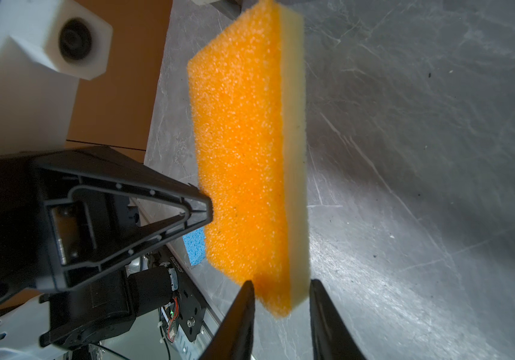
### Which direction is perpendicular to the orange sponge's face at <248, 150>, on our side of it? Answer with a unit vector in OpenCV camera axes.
(-0.79, 0.14, -0.60)

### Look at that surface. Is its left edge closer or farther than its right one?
farther

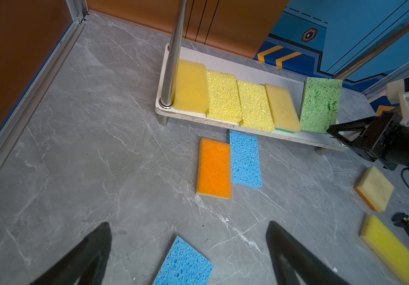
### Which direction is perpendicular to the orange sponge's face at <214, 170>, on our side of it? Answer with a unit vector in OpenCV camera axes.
(0.33, -0.44, -0.83)

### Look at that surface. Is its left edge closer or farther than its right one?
closer

